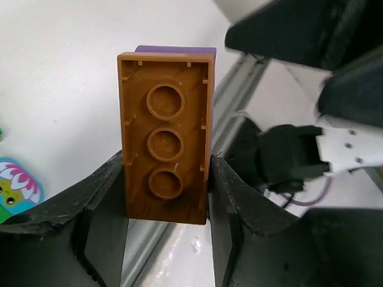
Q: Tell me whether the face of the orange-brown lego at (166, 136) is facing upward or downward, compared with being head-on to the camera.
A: Downward
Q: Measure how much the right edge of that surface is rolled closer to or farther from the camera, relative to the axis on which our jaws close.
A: 4° closer to the camera
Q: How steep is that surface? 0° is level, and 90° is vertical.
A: 54°
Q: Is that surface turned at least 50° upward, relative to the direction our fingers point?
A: No
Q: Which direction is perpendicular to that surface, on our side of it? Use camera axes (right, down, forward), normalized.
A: (-0.05, 0.35, -0.94)
